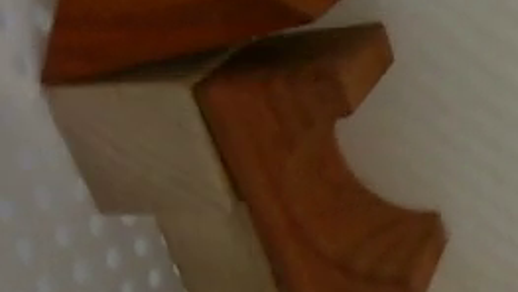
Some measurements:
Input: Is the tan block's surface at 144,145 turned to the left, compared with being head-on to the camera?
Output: Yep.
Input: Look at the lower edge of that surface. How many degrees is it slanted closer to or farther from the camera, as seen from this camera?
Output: 28 degrees farther from the camera.
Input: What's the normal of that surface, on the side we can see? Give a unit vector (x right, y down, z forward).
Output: [-0.39, 0.41, -0.83]
